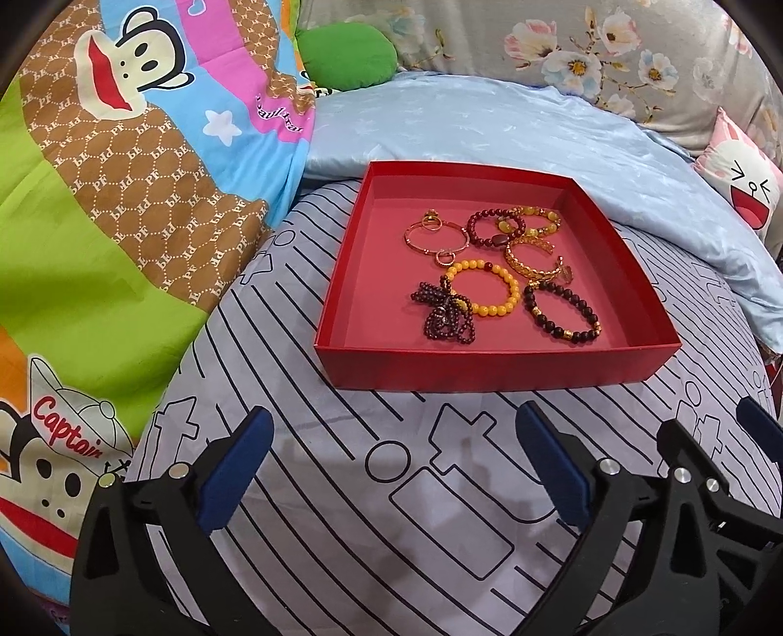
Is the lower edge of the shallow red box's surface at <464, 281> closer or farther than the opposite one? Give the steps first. Normal (right, down, forward): (-0.05, -0.61, -0.79)
Result: closer
